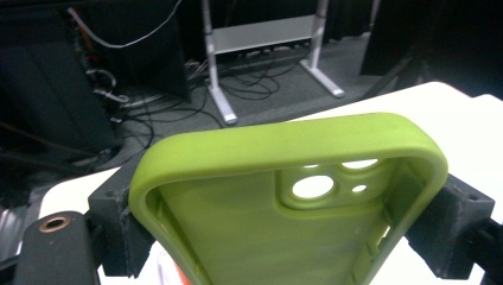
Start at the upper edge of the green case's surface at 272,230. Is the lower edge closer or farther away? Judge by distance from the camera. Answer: farther away
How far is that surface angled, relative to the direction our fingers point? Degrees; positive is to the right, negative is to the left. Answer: 5
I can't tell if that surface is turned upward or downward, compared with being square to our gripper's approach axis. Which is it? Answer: down
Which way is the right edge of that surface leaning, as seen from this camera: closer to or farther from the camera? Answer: farther
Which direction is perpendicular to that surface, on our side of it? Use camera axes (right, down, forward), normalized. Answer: x=0.08, y=0.63, z=-0.77
